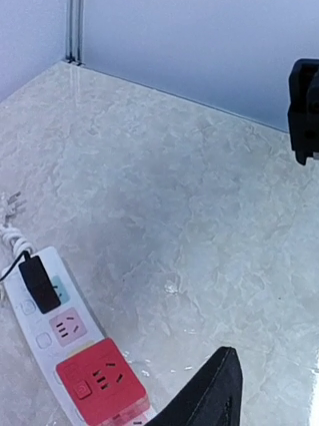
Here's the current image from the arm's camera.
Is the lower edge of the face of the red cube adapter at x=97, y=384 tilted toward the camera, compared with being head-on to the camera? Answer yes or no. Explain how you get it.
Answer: Normal (right, down, forward): (0.02, -0.66, -0.75)
Result: yes
